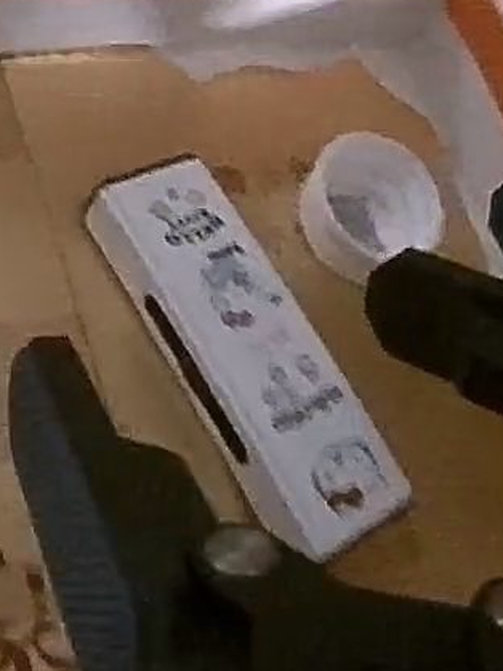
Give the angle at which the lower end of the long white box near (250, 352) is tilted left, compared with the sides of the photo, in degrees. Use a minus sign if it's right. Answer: -32
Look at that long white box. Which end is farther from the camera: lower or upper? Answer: the upper end
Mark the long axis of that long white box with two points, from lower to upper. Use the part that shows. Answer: (363, 542) and (129, 165)
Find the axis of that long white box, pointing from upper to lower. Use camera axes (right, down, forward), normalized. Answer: x=0.54, y=0.82, z=-0.18
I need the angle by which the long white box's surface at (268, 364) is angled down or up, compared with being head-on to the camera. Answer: up by 29°
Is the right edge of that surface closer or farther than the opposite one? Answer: farther
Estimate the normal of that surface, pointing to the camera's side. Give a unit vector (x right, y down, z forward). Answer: x=0.43, y=-0.45, z=-0.78
